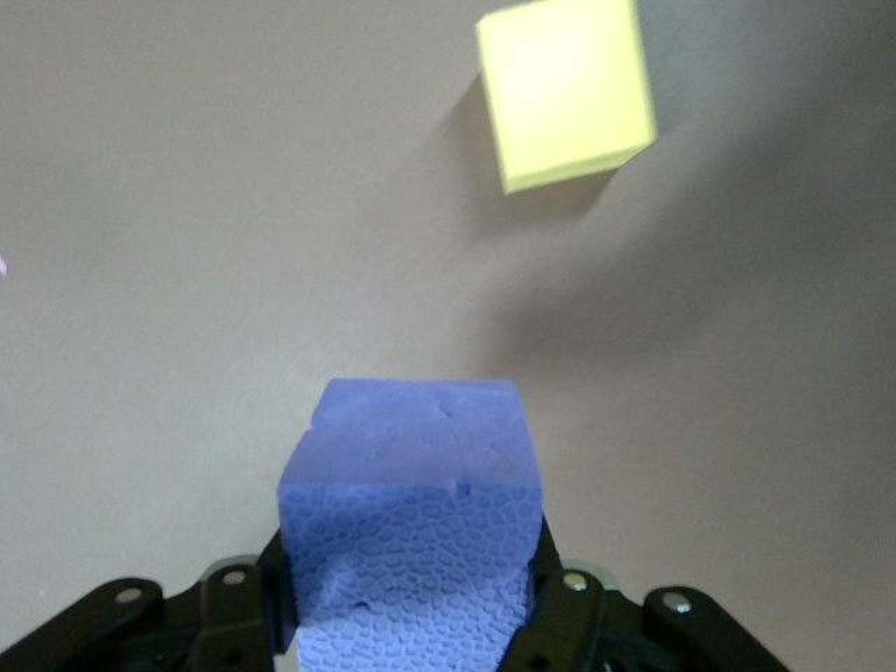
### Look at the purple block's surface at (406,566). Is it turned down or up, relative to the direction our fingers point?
down

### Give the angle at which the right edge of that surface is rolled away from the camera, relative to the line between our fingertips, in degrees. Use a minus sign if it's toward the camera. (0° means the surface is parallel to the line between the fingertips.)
0

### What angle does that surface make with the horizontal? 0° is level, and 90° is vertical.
8 degrees

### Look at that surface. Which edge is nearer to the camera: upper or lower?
the upper edge

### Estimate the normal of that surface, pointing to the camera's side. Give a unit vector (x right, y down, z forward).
(0.00, 0.26, -0.97)

